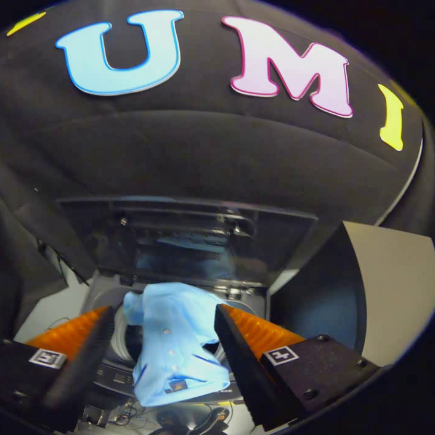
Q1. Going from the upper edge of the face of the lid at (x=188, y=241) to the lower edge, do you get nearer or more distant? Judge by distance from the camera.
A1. More distant.

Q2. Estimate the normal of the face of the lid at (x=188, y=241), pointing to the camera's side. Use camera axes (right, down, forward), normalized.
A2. x=-0.01, y=0.66, z=-0.75

